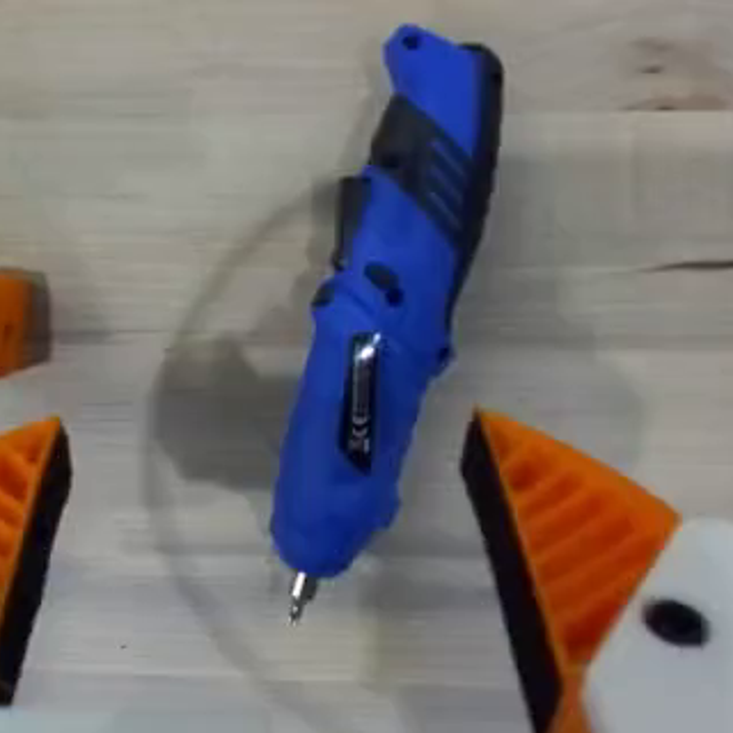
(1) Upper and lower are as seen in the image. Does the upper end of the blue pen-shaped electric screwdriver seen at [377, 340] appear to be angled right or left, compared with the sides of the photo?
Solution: right
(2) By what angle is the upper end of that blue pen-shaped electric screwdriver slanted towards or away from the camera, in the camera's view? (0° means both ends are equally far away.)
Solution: 0 deg
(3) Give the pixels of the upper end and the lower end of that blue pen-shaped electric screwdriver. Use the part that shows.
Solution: [468, 38] and [293, 619]
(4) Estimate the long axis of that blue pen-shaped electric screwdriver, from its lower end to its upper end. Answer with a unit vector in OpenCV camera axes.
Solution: [0.28, -0.96, -0.03]
